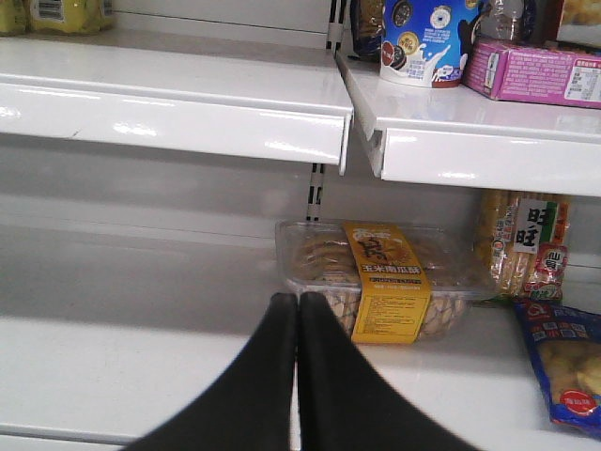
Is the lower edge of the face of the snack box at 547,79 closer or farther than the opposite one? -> farther
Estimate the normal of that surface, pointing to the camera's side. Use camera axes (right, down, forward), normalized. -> x=-0.04, y=0.43, z=-0.90
